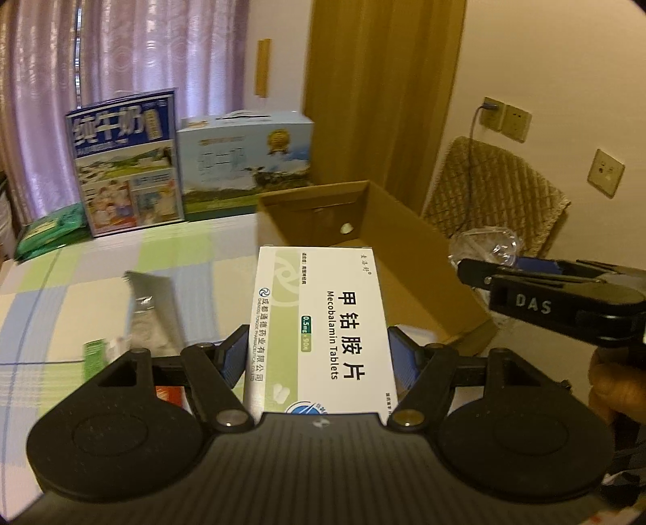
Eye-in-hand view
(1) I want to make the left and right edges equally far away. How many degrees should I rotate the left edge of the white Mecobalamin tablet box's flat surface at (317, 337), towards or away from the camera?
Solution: Turn it away from the camera by 3°
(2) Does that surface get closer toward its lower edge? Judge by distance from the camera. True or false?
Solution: True
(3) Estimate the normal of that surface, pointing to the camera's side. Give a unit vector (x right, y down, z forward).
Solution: x=0.07, y=-0.67, z=-0.74
